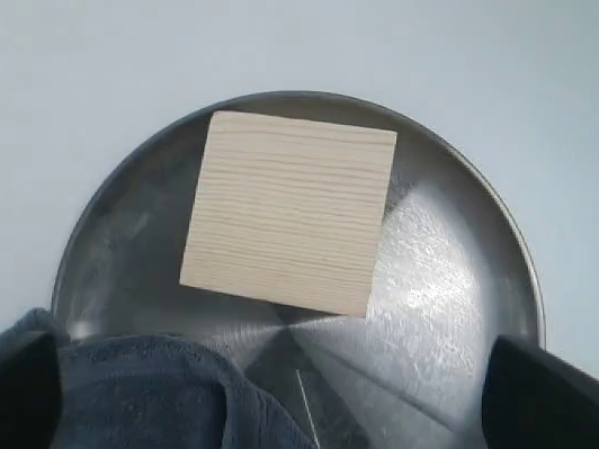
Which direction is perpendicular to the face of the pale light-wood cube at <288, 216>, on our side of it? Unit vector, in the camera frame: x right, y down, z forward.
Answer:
(-0.08, -0.12, -0.99)
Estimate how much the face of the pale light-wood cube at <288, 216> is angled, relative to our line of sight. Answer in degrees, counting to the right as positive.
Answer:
-6
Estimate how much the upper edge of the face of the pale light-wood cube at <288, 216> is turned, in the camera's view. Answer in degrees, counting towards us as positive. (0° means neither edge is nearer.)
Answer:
-8
